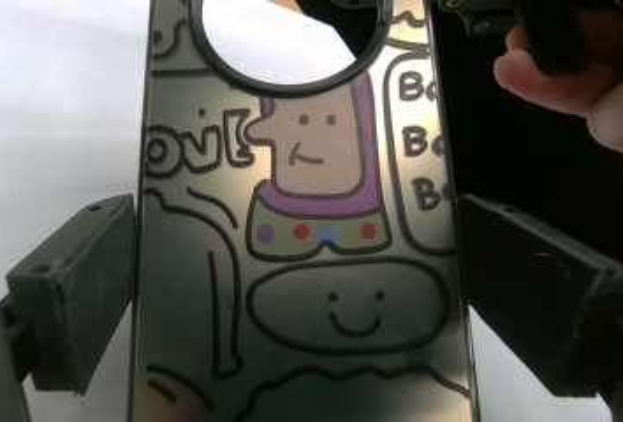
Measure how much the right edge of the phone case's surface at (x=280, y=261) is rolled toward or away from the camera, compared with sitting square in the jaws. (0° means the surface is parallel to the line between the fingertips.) Toward by 2 deg
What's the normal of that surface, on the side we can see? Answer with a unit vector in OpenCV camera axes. x=0.11, y=-0.15, z=-0.98
